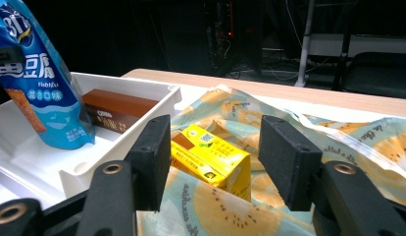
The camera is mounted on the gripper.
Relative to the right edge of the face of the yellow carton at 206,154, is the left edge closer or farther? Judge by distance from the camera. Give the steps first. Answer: Normal (right, down, forward): x=-0.13, y=-0.79, z=-0.60
Result: Farther.
